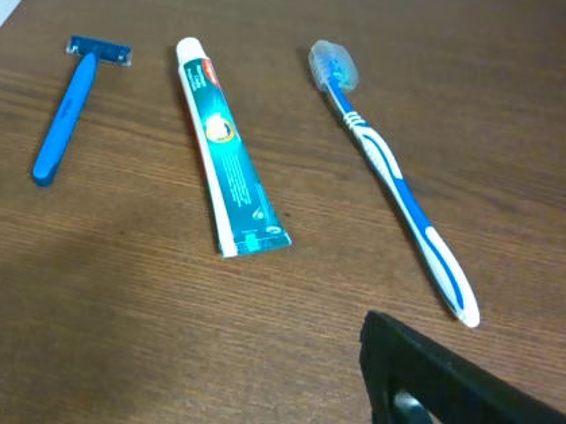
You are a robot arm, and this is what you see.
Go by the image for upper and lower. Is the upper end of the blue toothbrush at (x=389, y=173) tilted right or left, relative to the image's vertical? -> Left
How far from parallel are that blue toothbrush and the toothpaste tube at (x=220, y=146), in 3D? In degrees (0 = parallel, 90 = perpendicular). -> 5 degrees
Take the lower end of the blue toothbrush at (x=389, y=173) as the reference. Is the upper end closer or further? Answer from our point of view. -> Further
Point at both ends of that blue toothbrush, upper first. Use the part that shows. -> (x=312, y=44) and (x=478, y=325)
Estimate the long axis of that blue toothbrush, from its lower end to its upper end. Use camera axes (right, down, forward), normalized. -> (-0.32, -0.86, 0.40)
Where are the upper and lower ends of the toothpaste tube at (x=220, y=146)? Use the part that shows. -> (x=186, y=38) and (x=255, y=255)
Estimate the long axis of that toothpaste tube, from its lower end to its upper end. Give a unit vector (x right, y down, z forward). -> (-0.30, -0.90, 0.33)
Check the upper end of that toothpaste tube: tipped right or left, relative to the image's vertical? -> Left
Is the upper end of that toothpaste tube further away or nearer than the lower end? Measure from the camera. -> Further away
